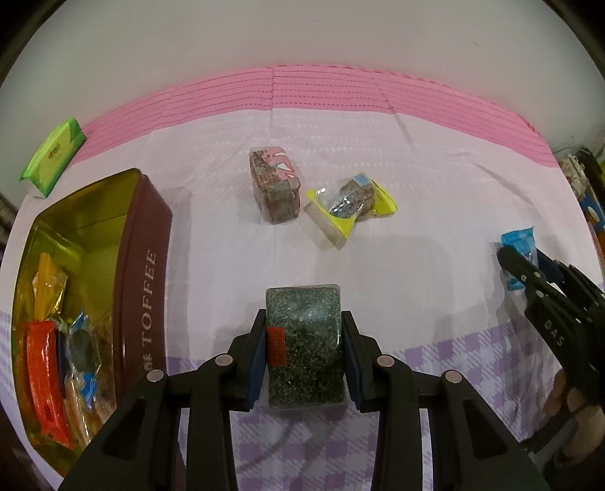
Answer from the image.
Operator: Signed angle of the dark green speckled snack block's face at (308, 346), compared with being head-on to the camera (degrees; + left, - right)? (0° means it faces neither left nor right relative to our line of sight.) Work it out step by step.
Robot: Normal (right, down, forward): [-0.04, -0.39, -0.92]
Result: 1
